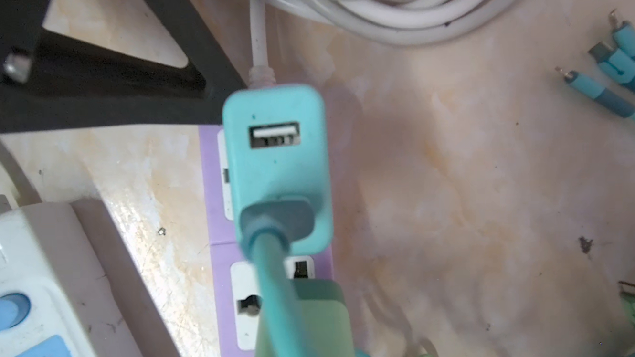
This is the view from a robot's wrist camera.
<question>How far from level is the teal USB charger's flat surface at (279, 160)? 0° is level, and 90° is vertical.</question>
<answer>1°</answer>
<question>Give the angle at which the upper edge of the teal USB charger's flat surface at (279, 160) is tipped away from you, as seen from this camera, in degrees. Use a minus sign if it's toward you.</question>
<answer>5</answer>
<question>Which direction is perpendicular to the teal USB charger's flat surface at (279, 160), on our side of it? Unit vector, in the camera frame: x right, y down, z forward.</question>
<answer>[0.05, -0.03, -1.00]</answer>
